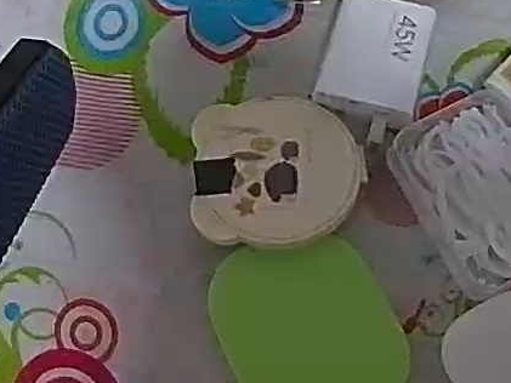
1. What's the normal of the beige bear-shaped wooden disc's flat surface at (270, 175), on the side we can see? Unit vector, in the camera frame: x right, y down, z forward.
(-0.12, -0.35, -0.93)
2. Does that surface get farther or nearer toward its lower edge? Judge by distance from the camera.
nearer
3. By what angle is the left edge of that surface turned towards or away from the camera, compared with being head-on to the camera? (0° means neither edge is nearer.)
6° away from the camera
